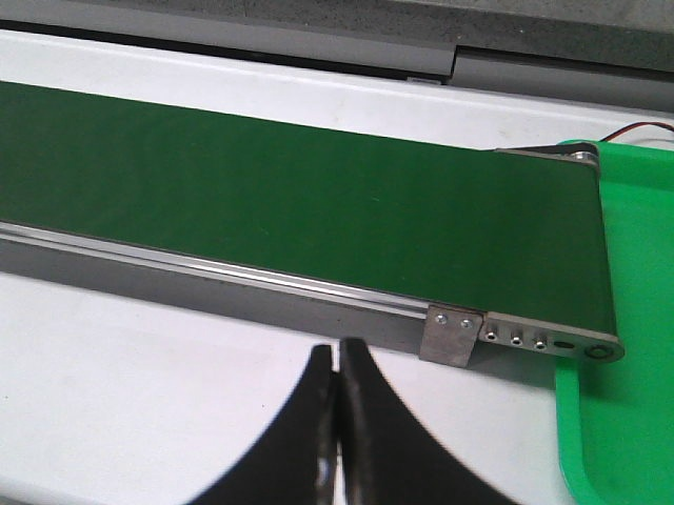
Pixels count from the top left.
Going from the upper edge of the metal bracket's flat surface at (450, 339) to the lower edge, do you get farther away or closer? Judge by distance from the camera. farther away
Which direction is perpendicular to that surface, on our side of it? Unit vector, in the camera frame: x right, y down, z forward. [-0.22, 0.77, -0.59]
